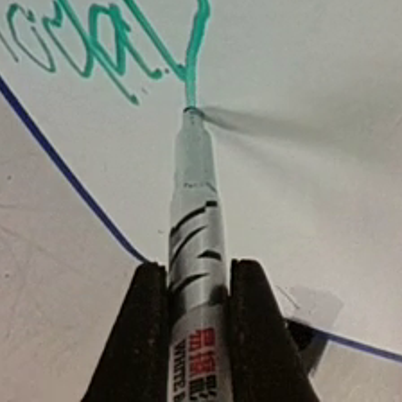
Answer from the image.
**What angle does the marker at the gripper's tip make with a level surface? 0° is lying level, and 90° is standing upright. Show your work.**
Ends: lower column 198, row 401; upper column 194, row 108
Axis, upper to lower (right, down, forward): (0.02, 0.60, -0.80)
Up: (-0.47, -0.23, -0.85)
Result: 32 deg.

